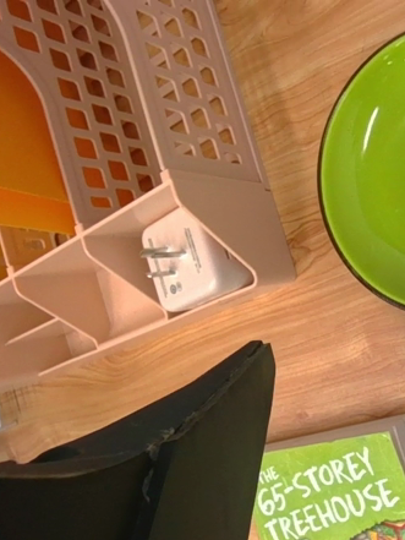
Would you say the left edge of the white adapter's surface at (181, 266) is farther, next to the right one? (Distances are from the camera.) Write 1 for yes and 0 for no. 1
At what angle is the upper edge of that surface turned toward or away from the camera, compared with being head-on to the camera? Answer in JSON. {"direction": "toward", "degrees": 9}
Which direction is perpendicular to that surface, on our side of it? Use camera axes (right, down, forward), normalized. x=-0.73, y=0.10, z=-0.68
